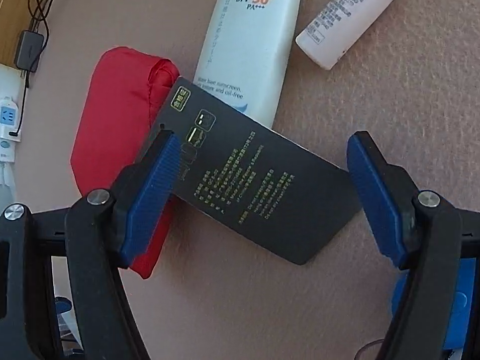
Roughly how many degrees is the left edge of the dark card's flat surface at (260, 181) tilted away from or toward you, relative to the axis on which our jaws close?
10 degrees away from me.

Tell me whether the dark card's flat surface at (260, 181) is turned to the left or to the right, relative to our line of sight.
To the left.

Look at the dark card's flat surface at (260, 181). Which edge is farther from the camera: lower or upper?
The lower edge.

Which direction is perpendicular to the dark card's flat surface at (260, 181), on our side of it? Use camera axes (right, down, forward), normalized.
x=-0.25, y=0.24, z=-0.94

